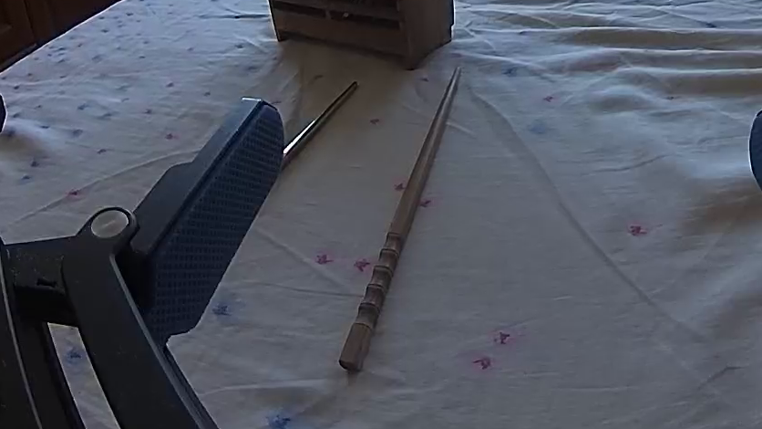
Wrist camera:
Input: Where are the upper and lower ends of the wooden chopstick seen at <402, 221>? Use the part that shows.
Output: <459, 68> and <347, 371>
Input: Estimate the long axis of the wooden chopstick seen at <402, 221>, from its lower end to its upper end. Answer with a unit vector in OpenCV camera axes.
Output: [0.28, -0.65, 0.71]
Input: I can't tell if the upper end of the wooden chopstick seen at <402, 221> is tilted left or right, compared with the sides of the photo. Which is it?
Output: Right.
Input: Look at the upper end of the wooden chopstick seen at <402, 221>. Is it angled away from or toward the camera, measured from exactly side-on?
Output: Away.
